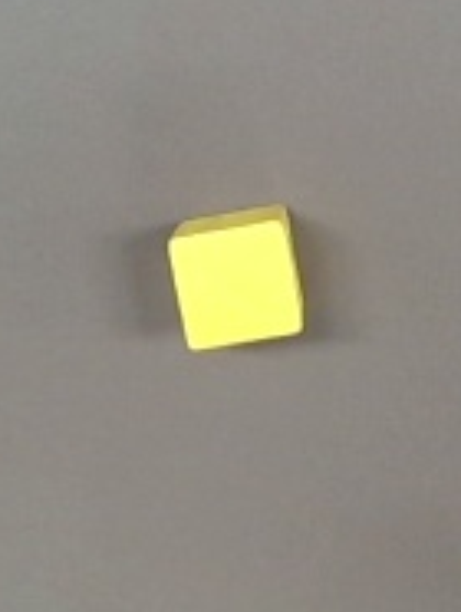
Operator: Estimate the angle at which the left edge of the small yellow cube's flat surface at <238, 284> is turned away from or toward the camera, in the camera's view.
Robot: away by 4 degrees
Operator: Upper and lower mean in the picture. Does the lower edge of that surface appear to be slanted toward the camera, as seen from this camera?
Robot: no
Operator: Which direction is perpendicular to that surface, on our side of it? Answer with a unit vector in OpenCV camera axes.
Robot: x=-0.07, y=0.20, z=-0.98
